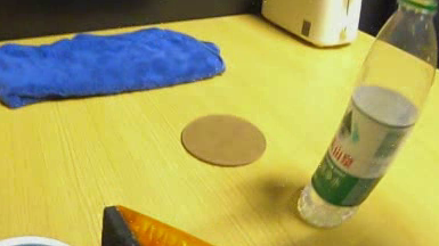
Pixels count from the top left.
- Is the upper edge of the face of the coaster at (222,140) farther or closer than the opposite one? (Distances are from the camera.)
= Farther
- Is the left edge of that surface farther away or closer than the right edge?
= Closer
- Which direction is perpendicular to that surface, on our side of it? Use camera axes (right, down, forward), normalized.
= [0.18, -0.79, -0.59]
